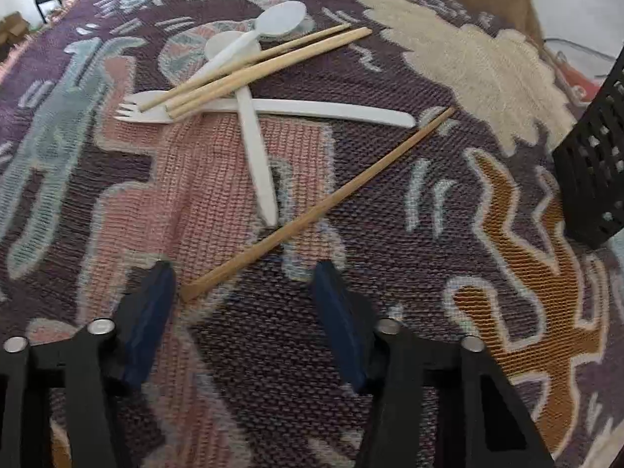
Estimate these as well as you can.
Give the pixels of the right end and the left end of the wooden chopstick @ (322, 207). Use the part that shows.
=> (454, 107) and (181, 298)
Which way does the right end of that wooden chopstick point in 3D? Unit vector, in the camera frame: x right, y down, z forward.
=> x=0.77, y=-0.54, z=0.33
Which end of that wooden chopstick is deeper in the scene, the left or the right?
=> The right end
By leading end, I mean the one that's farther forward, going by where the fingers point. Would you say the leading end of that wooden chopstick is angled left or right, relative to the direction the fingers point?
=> Right
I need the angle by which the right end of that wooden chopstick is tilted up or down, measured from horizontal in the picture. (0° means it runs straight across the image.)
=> Up by 35°
